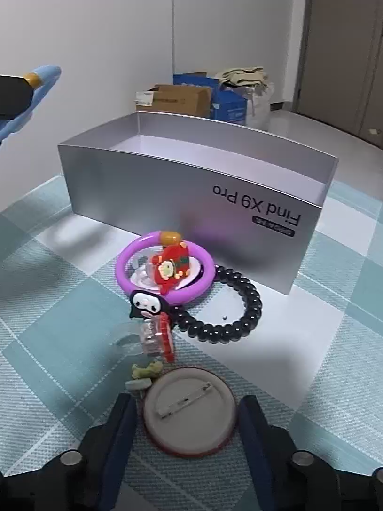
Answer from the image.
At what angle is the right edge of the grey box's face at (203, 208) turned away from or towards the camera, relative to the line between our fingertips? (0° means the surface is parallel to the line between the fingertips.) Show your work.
Normal (right, down, forward): [-0.49, 0.56, -0.66]
Line between the fingertips: [1.00, 0.00, 0.01]
Result: towards by 30°
